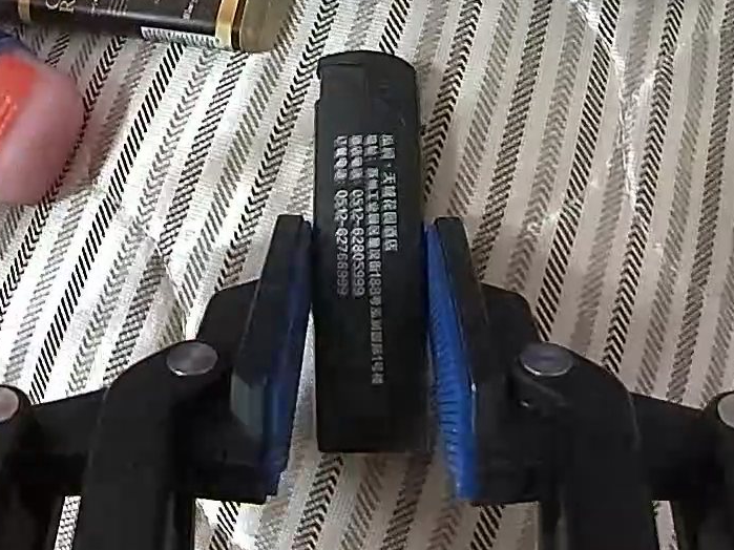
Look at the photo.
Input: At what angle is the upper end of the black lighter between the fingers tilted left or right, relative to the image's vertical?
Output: left by 2°
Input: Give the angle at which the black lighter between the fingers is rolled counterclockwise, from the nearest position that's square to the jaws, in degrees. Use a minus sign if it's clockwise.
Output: 3
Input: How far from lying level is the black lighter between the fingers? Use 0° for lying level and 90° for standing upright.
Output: 1°
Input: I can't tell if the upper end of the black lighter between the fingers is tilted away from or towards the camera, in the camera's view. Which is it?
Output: away
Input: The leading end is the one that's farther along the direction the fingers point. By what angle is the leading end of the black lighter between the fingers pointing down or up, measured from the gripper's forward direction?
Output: up by 52°
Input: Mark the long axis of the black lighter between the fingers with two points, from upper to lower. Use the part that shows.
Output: 361,51 and 378,452
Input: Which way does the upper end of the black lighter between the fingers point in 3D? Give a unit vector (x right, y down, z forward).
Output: [-0.04, -0.99, 0.10]
